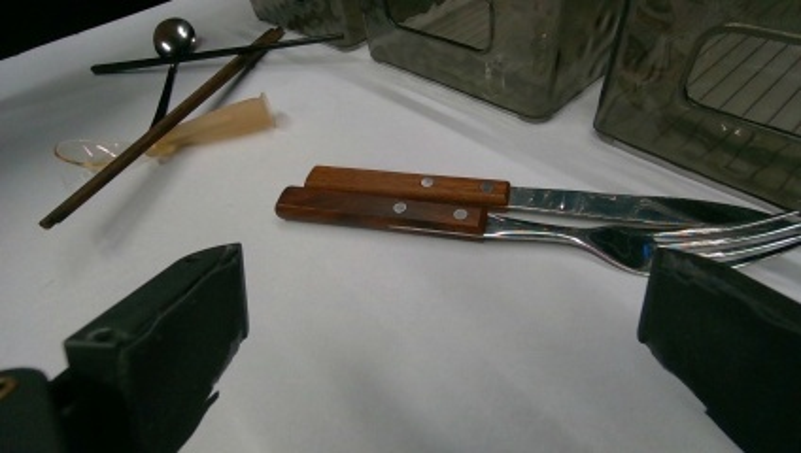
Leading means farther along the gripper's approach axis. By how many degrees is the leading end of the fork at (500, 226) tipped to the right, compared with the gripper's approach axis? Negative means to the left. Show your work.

Ends: left (277, 199); right (797, 261)
Axis, right to left (right, down, forward): (-0.96, -0.12, 0.24)
Fingers: (-0.01, -0.29, 0.96)
Result: -74

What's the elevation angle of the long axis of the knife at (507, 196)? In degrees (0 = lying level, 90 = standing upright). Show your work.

Ends: left (305, 174); right (767, 223)
Axis, right to left (right, down, forward): (-0.96, -0.13, 0.24)
Up: (-0.15, -0.66, -0.74)
Result: 3°.

